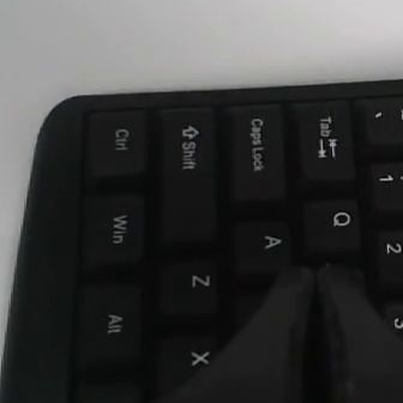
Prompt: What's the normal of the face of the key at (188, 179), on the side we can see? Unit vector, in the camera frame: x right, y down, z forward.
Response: (-0.15, -0.27, -0.95)

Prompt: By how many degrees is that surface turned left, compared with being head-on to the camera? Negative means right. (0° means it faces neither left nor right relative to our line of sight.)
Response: 10

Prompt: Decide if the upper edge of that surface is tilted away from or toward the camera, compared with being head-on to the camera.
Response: Away from the camera

